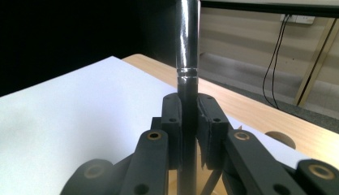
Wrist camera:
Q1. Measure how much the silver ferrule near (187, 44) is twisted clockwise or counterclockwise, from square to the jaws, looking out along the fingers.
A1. 1 deg counterclockwise.

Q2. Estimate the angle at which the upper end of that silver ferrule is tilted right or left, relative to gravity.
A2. 1 deg right.

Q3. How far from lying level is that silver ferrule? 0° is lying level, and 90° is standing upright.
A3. 60 deg.

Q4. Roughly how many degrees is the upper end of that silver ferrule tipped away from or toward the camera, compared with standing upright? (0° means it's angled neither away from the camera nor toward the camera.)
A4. 30 deg away.

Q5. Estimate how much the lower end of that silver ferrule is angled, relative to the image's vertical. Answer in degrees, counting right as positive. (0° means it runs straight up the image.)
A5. 0

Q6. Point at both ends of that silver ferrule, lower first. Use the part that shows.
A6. (188, 84) and (187, 0)

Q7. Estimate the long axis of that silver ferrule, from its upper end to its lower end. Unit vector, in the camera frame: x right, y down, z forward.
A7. x=0.01, y=0.99, z=0.10

